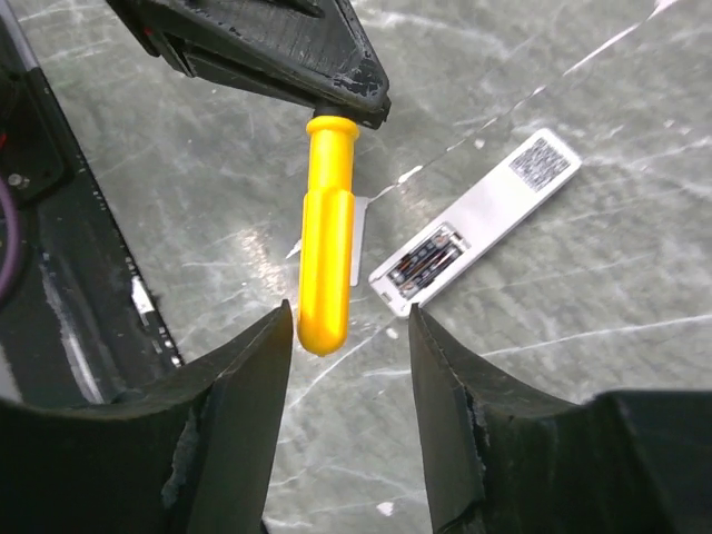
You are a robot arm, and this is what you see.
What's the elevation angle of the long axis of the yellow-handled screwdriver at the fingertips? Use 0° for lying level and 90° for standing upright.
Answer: 2°
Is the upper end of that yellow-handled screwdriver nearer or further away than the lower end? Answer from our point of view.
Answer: further away
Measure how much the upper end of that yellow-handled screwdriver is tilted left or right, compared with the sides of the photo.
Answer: right by 3°
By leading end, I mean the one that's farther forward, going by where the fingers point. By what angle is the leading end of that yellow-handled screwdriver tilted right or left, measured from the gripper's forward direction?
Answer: right by 2°
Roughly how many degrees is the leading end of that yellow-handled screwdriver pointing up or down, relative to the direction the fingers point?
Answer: up by 27°
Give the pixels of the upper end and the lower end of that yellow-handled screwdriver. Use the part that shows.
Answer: column 333, row 115 and column 320, row 355
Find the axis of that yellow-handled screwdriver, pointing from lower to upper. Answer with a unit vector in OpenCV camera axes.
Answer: x=0.04, y=-0.98, z=0.21
